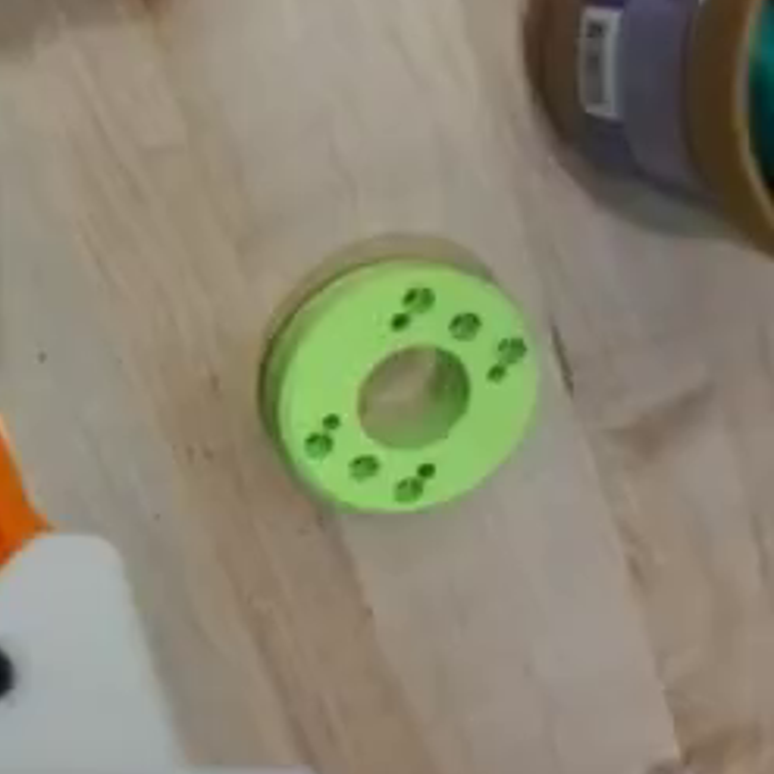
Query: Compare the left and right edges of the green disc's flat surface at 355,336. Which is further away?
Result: the right edge
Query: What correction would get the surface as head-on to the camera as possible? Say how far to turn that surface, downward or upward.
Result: turn it 18 deg upward
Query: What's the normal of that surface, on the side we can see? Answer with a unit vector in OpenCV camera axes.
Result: x=0.44, y=0.32, z=-0.84
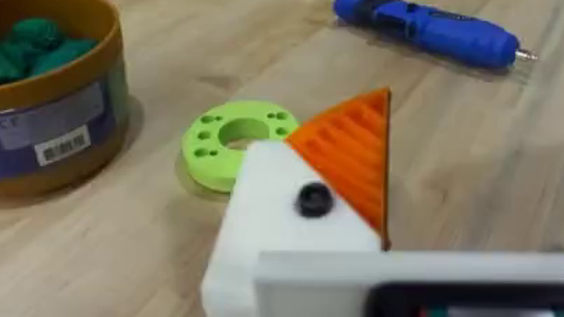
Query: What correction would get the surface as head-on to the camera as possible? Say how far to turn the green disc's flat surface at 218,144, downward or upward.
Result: turn it 49 deg downward
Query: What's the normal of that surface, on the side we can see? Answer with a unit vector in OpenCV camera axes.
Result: x=-0.05, y=-0.73, z=-0.69
